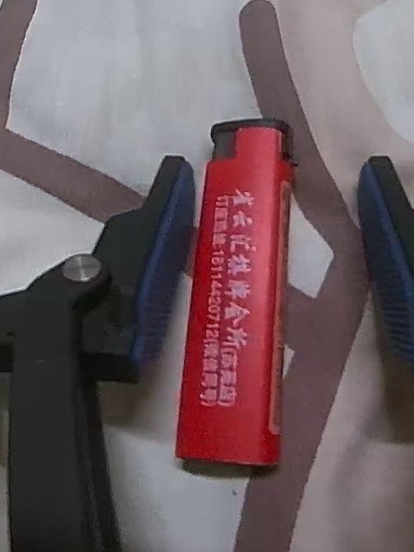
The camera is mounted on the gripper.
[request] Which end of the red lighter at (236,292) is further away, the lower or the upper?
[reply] the upper end
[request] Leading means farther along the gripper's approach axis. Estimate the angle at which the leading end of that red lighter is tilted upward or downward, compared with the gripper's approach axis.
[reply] 34 deg upward
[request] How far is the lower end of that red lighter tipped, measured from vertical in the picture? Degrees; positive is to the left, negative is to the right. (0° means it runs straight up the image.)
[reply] 6
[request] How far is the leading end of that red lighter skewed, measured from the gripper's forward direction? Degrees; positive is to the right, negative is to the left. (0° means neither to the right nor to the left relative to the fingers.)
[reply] 5
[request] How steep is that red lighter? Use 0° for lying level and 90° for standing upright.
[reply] 1 deg
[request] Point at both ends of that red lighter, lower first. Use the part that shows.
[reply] (220,463) and (254,118)
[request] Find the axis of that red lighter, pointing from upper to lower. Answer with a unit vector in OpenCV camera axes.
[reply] (-0.13, 0.96, -0.24)
